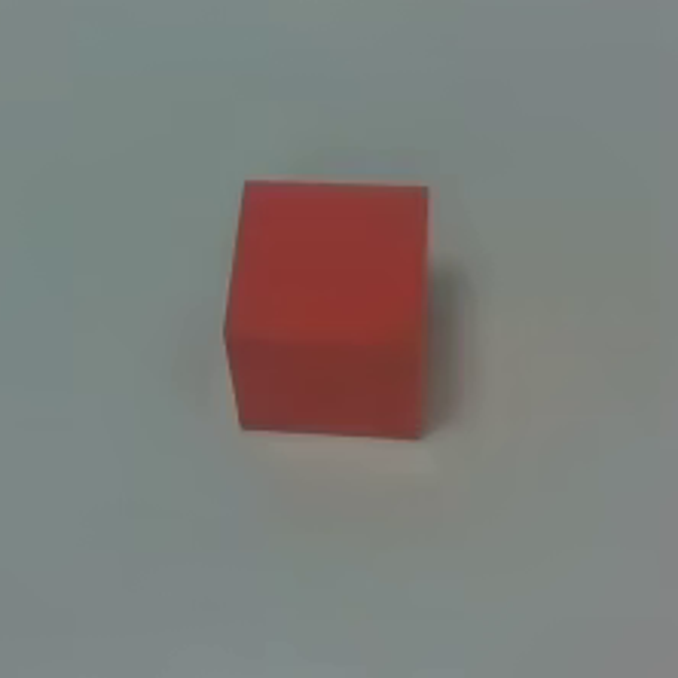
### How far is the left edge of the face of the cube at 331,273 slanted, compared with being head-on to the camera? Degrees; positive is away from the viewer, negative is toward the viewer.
4

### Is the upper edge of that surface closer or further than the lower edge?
Further.

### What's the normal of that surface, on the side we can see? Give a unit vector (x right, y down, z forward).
[-0.06, -0.56, -0.83]

